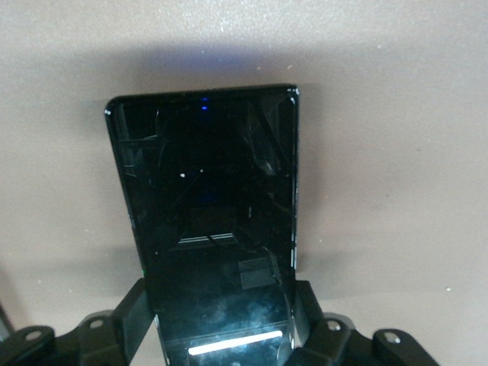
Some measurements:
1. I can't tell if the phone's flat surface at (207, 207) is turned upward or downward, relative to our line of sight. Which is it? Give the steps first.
Normal (right, down, forward): [0.07, 0.37, -0.93]
Result: Downward.
